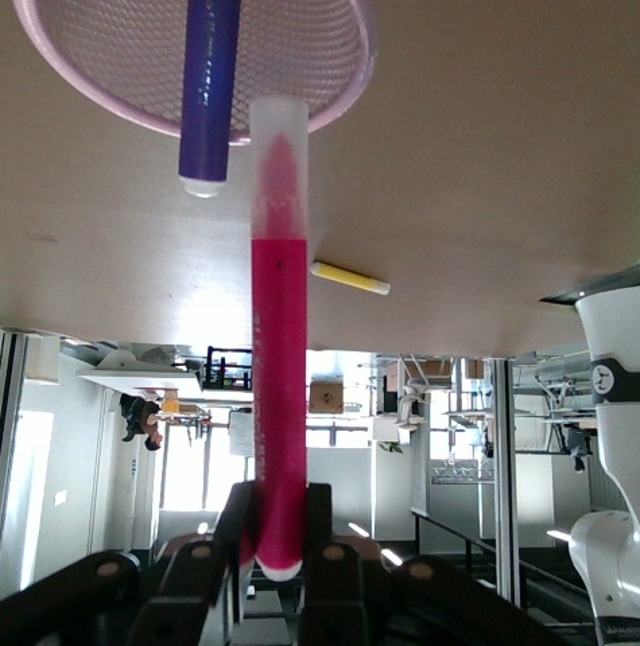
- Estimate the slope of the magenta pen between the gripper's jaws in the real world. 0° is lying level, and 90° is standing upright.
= 74°
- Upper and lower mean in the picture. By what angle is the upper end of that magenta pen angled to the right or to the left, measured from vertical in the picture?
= 0°
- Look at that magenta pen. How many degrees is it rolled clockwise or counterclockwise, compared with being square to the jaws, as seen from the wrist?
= 1° CW
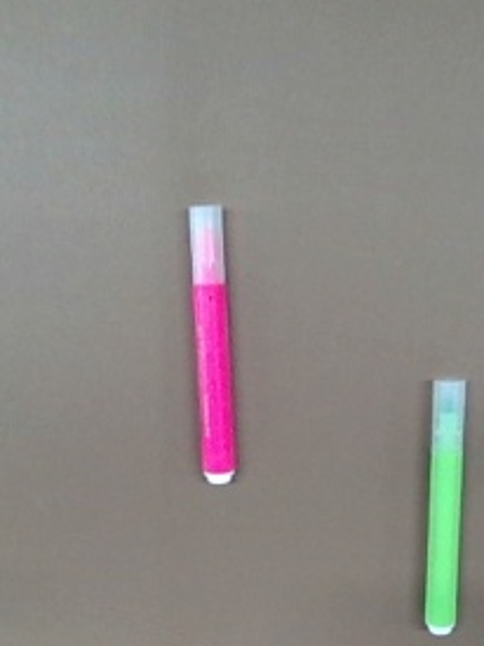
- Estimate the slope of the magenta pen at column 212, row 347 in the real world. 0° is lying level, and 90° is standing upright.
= 1°
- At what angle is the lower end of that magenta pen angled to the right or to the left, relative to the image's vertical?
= 3° right
